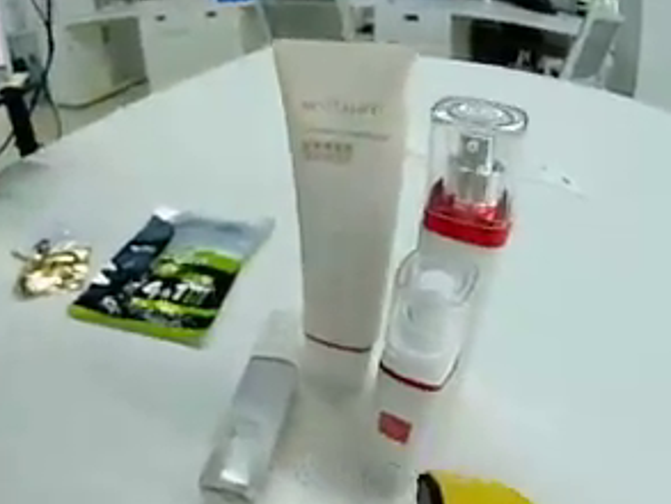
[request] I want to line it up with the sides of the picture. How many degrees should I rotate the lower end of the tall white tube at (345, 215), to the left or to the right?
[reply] 0 deg
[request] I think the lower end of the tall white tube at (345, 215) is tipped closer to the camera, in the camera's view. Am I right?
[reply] No
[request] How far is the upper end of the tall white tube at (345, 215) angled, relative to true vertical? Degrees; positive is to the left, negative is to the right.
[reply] 1
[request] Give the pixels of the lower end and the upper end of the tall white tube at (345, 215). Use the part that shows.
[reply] (337, 392) and (339, 38)
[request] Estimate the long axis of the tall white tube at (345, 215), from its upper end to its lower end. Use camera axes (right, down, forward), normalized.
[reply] [-0.01, 0.87, 0.50]
